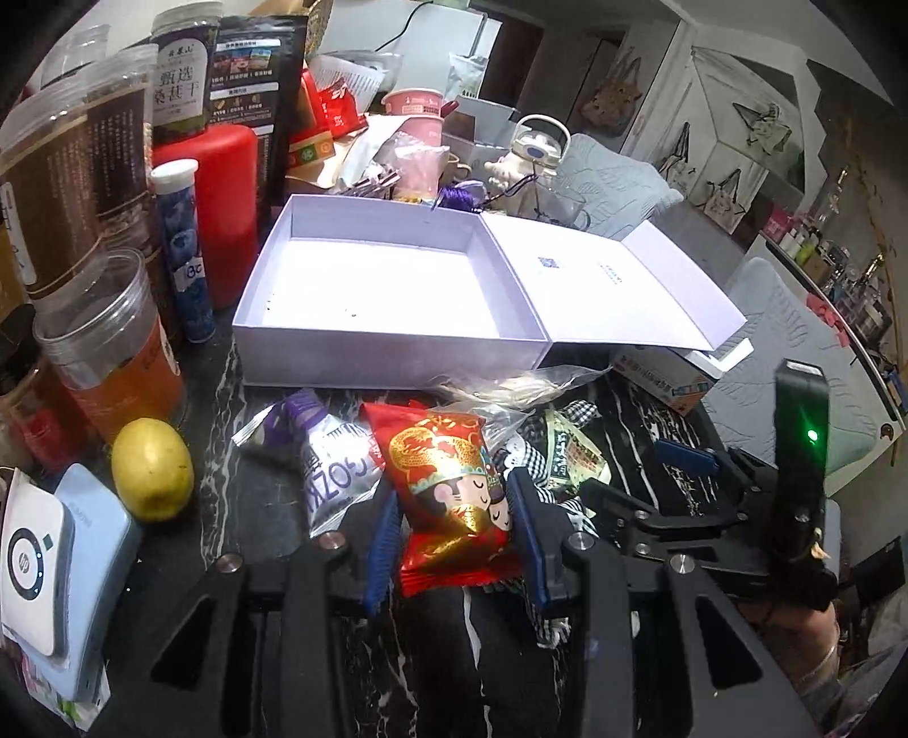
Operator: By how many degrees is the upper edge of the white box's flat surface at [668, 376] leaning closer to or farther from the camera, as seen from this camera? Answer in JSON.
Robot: {"direction": "closer", "degrees": 35}
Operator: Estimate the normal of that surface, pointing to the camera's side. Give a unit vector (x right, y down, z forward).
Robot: x=-0.42, y=0.56, z=-0.71
